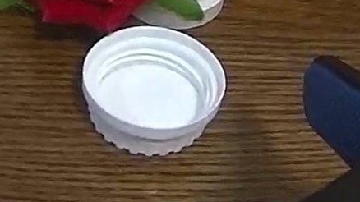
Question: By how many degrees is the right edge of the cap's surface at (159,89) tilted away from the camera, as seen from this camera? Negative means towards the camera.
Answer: 4

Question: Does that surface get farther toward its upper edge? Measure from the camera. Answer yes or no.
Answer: yes

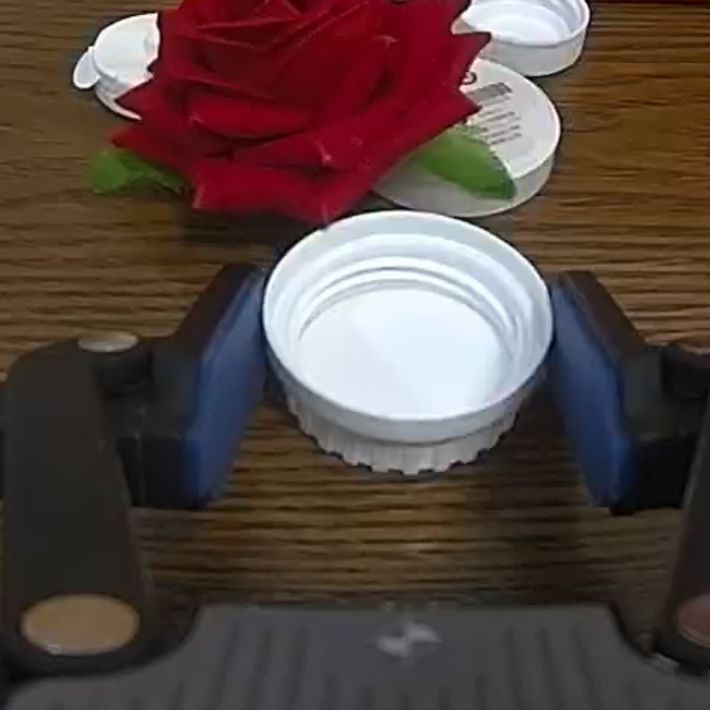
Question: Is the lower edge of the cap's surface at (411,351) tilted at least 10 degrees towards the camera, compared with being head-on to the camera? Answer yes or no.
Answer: yes

